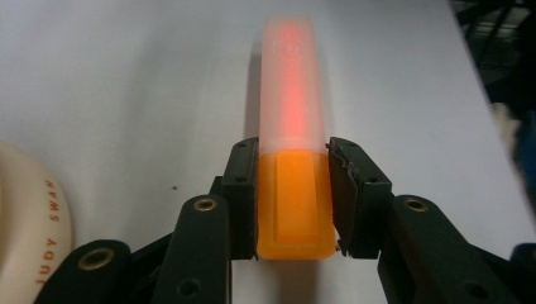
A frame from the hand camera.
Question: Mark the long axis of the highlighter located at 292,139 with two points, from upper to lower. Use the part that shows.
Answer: 290,16 and 294,259

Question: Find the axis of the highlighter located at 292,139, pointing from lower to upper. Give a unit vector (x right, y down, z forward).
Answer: x=0.03, y=-0.87, z=0.50

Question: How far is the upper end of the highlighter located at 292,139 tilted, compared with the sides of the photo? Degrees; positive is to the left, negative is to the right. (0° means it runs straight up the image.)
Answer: 1

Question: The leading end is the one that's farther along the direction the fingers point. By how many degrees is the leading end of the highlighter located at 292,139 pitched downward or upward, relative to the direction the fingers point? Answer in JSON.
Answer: {"direction": "up", "degrees": 43}

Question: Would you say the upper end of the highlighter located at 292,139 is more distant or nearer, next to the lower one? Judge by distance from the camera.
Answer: more distant

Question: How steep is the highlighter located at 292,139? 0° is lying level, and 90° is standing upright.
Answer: 2°

